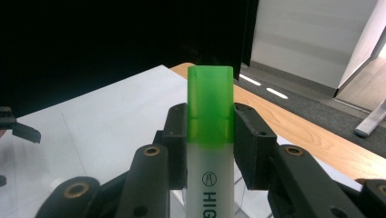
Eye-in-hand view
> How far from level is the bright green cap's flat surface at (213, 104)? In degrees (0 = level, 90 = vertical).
47 deg
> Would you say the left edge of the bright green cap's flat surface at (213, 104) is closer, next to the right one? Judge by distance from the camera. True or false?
True
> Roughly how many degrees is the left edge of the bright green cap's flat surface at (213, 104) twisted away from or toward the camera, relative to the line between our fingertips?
Toward by 5 deg
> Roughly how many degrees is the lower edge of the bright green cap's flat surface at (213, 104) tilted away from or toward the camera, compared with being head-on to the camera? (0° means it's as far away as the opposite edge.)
Toward by 5 deg
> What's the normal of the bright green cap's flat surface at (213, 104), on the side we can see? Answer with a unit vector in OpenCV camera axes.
(0.09, -0.06, -0.99)
